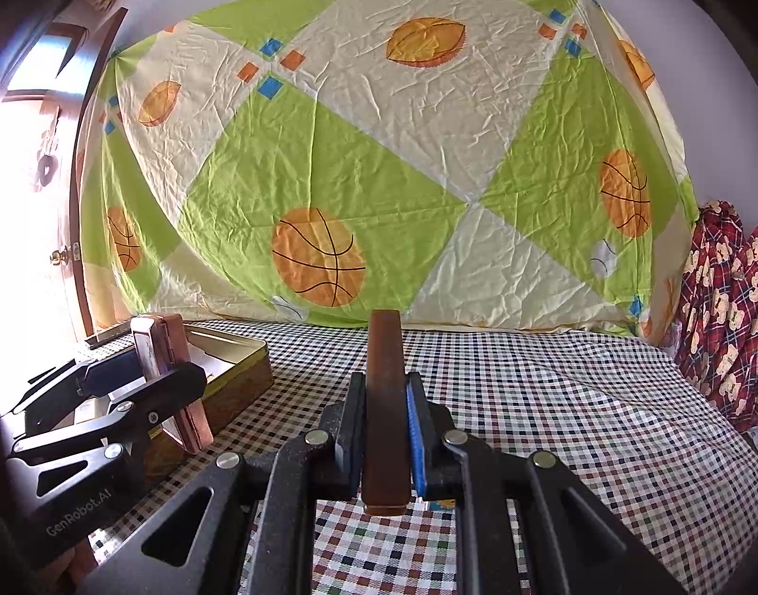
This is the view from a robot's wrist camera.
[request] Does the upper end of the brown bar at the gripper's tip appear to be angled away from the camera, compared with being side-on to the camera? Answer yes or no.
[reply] yes
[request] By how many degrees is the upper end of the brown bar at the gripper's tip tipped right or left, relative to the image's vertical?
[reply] 0°
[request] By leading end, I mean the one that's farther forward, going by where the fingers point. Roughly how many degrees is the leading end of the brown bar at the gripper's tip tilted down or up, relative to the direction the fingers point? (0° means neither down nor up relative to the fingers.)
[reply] 23° up
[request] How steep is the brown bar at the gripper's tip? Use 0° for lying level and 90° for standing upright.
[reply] 21°
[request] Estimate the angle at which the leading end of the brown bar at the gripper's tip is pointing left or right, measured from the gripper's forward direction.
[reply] 1° right
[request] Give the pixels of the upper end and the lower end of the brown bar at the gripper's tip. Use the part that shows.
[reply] <386, 310> and <386, 515>
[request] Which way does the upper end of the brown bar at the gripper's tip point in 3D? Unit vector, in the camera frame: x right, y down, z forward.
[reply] (0.02, -0.59, 0.80)
